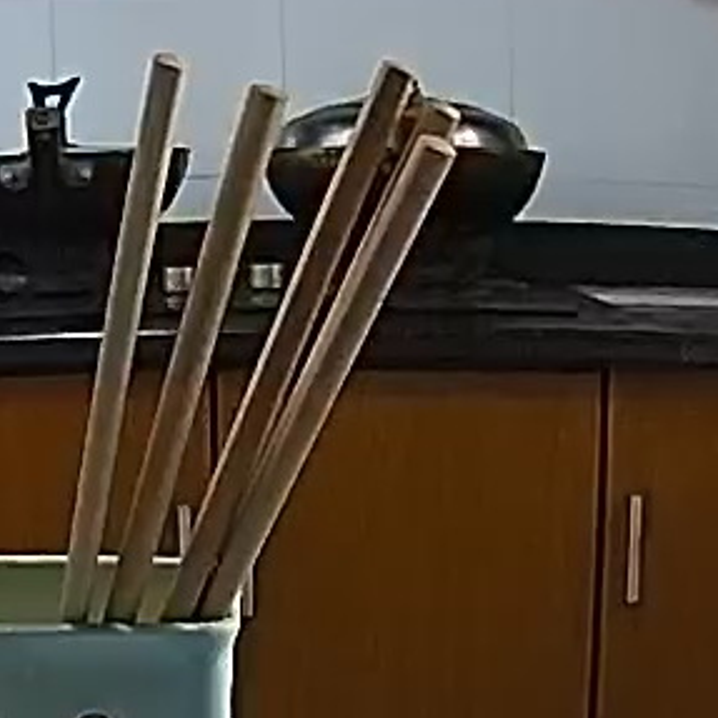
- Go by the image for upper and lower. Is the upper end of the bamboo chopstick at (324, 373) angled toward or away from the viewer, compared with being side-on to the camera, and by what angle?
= 23° toward the viewer
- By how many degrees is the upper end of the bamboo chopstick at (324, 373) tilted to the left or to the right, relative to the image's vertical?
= 26° to the right
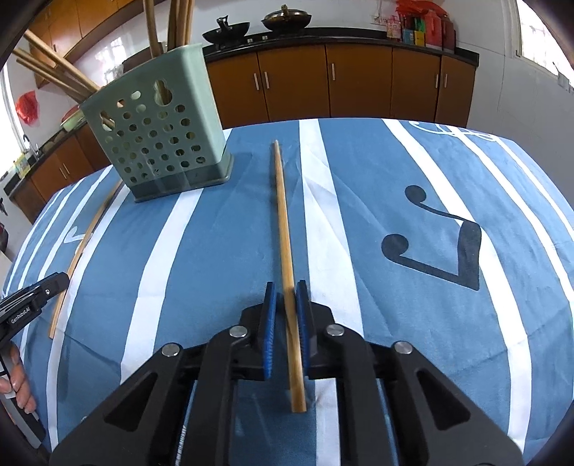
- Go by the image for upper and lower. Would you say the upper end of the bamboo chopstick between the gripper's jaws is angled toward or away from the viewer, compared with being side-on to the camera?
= Away from the viewer
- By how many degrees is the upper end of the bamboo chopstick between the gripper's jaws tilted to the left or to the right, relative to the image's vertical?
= 5° to the left
